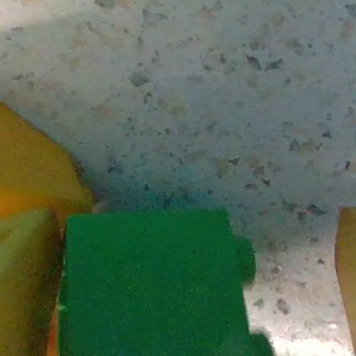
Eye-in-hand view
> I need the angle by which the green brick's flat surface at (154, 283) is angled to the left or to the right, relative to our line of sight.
0 degrees
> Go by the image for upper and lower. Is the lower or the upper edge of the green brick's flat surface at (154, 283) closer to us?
The lower edge
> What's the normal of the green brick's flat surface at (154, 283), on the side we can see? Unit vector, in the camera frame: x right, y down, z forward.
(0.03, -0.47, -0.88)
